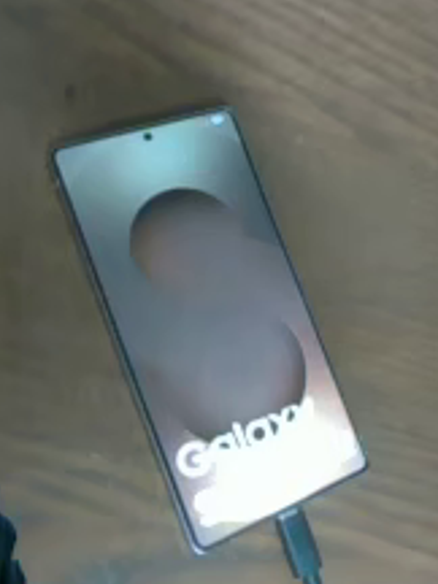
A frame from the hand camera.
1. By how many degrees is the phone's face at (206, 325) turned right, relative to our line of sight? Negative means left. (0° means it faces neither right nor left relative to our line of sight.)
15
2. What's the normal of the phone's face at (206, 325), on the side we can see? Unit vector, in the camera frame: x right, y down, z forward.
[0.27, -0.19, -0.95]
